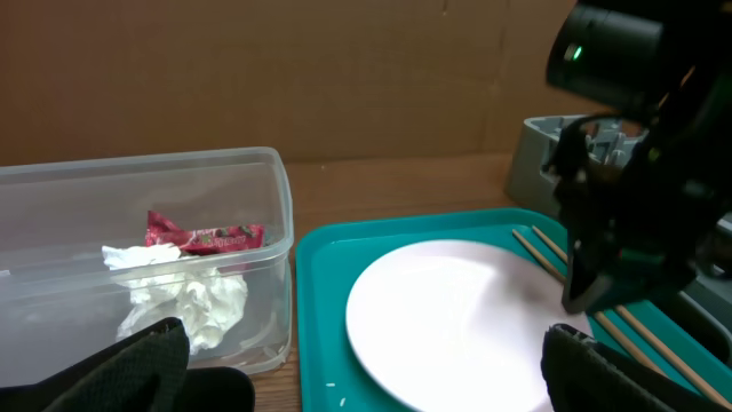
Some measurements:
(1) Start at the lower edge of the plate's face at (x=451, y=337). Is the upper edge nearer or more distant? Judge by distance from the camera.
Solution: more distant
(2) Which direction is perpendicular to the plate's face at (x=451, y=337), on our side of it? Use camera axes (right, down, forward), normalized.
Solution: [-0.02, -0.86, -0.52]
